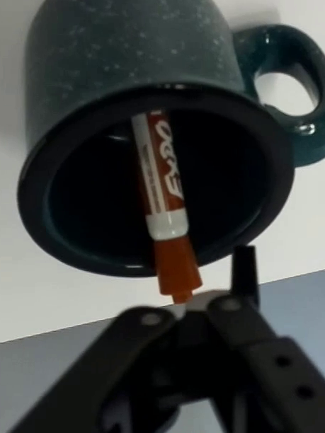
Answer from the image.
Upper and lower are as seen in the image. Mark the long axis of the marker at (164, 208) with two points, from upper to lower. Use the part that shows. (148, 111) and (180, 304)
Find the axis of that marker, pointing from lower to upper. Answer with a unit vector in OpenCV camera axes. x=-0.16, y=-0.98, z=-0.15
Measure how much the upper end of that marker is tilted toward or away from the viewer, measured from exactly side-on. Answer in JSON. {"direction": "toward", "degrees": 8}
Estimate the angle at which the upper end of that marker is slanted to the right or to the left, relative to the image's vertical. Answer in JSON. {"direction": "left", "degrees": 9}
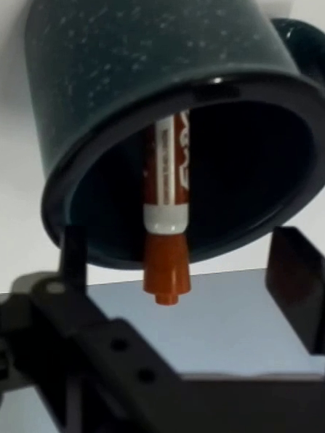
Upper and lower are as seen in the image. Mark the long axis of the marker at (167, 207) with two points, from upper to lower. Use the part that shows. (168, 111) and (166, 304)
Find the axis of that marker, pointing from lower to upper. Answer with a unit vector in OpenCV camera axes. x=0.01, y=-0.98, z=-0.22
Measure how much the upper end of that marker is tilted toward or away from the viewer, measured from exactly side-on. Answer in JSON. {"direction": "toward", "degrees": 12}
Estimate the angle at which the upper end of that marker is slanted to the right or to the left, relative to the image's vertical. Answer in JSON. {"direction": "right", "degrees": 1}
